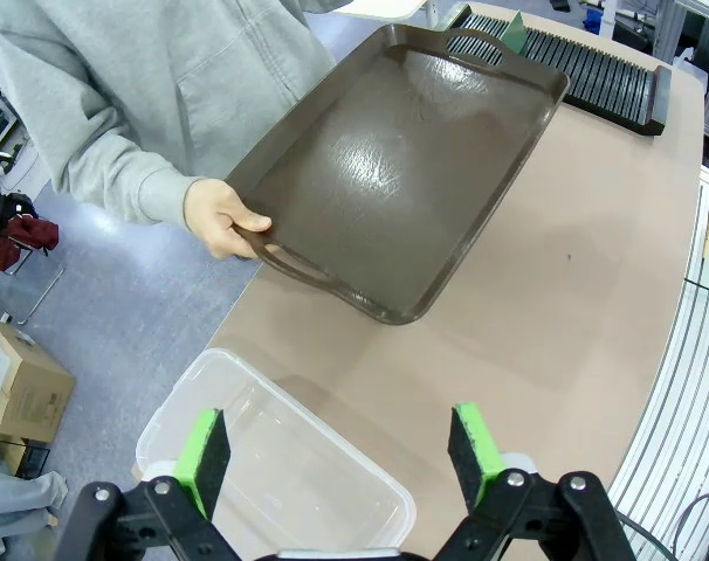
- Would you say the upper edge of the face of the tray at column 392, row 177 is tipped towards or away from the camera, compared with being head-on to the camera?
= away
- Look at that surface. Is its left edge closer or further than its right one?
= further
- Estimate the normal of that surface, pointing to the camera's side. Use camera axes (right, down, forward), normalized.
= x=-0.31, y=-0.36, z=-0.88
